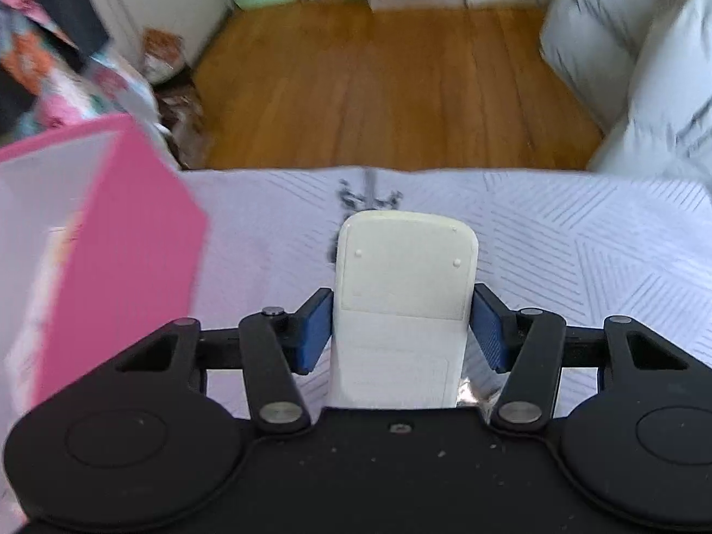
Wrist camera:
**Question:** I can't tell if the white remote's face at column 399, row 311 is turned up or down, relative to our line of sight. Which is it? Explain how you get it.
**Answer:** Normal (right, down, forward): x=-0.14, y=0.12, z=-0.98
Result: down

